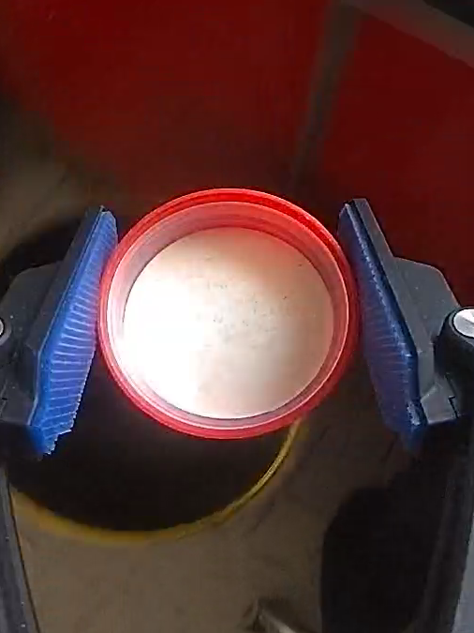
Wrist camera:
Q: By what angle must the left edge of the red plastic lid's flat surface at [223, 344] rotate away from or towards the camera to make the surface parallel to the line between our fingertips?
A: turn it 4 degrees towards the camera
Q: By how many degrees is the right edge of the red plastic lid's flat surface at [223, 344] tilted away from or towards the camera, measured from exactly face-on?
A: 4 degrees towards
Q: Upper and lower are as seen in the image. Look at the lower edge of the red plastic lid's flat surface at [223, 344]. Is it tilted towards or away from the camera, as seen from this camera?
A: towards
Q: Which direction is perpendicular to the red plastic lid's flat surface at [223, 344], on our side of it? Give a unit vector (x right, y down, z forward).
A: (-0.04, -0.45, -0.89)
